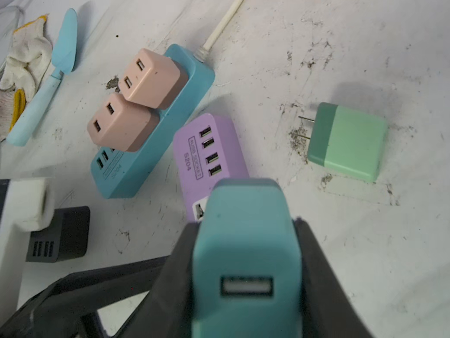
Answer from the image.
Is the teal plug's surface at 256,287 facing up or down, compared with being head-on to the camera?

down

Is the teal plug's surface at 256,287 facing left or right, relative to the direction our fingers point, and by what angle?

left by 1°

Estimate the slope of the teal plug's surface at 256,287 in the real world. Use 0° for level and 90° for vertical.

35°

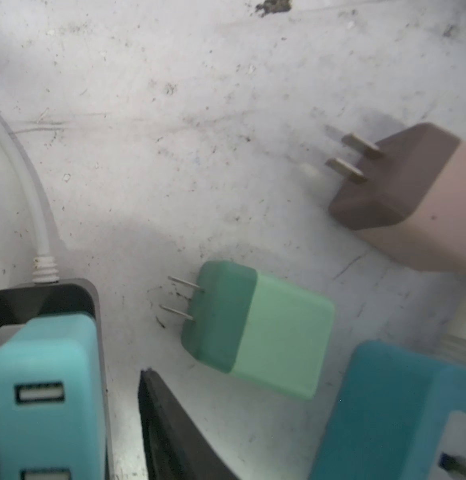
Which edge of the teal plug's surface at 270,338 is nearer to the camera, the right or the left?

left

